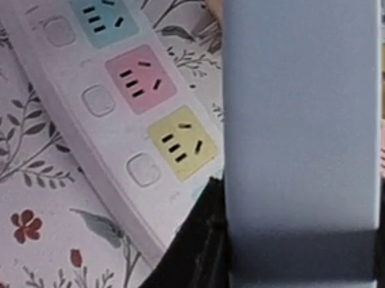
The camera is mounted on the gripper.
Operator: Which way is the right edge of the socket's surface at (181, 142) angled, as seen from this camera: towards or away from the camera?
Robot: away from the camera
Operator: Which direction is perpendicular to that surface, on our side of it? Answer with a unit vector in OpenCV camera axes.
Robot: [0.50, -0.29, -0.81]
